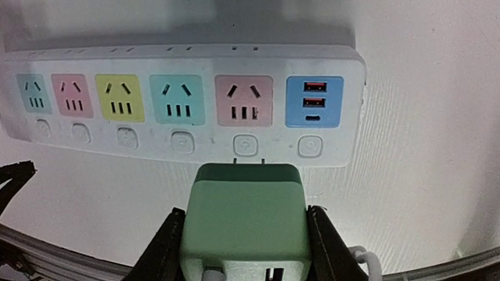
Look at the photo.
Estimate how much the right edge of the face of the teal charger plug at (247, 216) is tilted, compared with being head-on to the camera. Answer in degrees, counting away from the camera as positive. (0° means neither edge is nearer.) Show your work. Normal (right, down, forward): (0.04, -0.77, -0.63)
Result: 2
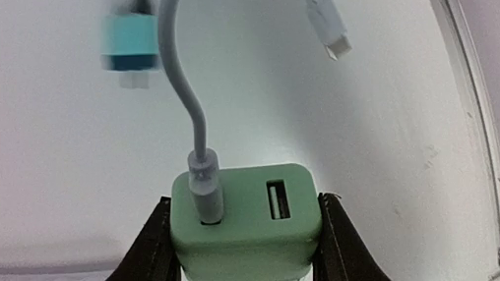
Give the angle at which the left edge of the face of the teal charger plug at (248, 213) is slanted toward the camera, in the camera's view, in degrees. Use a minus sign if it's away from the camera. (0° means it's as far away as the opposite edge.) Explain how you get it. Normal (right, down, forward): (0.00, -0.54, -0.84)
Result: 0
